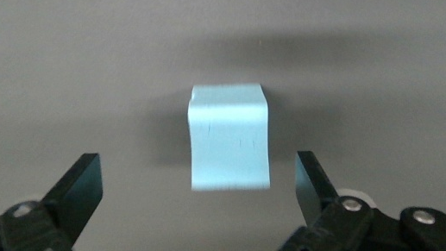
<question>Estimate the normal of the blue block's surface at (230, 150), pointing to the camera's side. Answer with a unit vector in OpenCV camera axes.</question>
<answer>[-0.02, 0.35, -0.94]</answer>
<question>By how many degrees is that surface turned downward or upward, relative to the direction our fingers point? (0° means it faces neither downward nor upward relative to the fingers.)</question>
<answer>2° down.</answer>
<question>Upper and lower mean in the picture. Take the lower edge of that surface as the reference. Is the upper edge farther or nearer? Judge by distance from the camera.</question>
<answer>Nearer.</answer>
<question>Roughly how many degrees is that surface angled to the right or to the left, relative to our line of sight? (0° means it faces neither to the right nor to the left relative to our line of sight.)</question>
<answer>0°.</answer>
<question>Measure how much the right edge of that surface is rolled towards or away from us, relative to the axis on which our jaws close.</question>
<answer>1° towards.</answer>
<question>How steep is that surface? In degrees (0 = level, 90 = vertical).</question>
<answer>1°.</answer>
